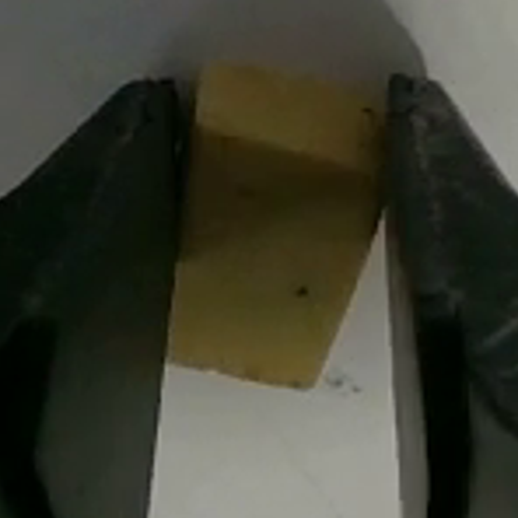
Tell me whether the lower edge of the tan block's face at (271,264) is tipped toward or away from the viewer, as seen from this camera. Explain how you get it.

Normal (right, down, forward): x=-0.11, y=0.64, z=-0.76
Result: away from the viewer

